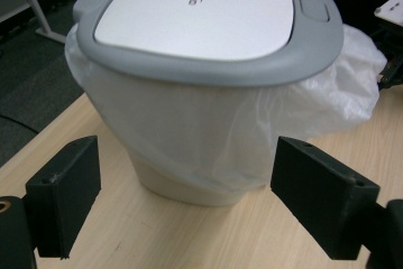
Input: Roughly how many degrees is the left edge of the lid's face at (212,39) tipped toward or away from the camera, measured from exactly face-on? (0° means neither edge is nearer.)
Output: 7 deg toward
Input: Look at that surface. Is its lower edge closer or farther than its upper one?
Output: Closer
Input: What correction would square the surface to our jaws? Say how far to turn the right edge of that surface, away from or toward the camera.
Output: Turn it 3 deg away from the camera
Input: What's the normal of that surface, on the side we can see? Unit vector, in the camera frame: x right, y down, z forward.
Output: [0.06, -0.59, -0.81]
